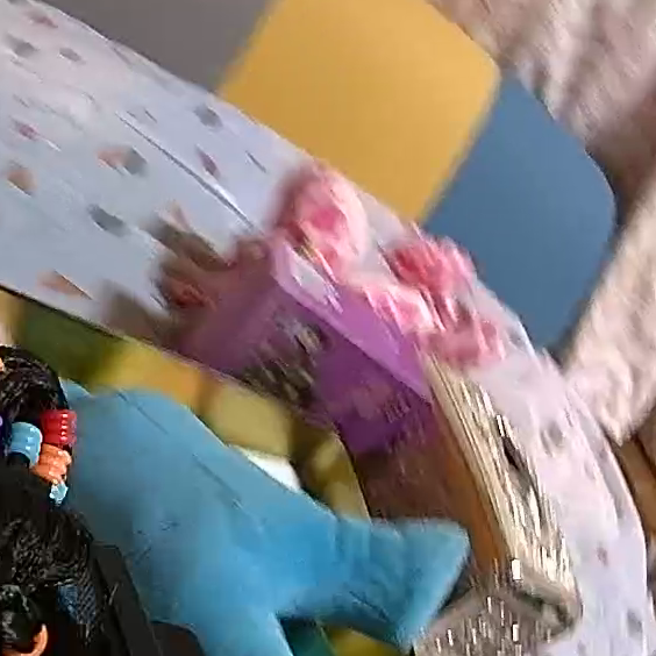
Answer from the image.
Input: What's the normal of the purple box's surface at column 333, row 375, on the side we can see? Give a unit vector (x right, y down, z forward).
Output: [0.14, 0.47, -0.87]
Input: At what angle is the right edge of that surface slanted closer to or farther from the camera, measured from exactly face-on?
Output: farther from the camera by 9 degrees
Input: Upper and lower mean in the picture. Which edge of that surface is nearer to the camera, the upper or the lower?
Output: the upper edge
